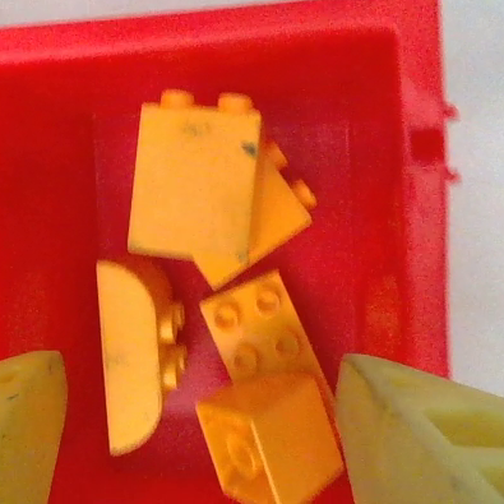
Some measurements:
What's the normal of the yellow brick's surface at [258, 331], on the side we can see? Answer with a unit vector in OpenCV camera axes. x=-0.09, y=0.09, z=-0.99
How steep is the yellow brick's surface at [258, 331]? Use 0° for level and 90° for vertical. 2°
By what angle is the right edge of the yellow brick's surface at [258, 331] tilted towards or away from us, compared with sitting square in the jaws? towards by 11°
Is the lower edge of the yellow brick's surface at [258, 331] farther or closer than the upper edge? farther
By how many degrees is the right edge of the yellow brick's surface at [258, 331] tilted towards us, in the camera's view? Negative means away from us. 5
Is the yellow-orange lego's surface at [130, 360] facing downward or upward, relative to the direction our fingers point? up
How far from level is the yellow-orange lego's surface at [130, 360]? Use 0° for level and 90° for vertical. 2°
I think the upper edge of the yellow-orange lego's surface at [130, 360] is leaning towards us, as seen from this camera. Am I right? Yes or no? yes
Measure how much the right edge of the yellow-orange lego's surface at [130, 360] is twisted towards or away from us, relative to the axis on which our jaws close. towards by 7°
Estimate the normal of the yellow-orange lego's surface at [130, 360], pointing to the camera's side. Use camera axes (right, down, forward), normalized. x=-0.02, y=0.11, z=-0.99
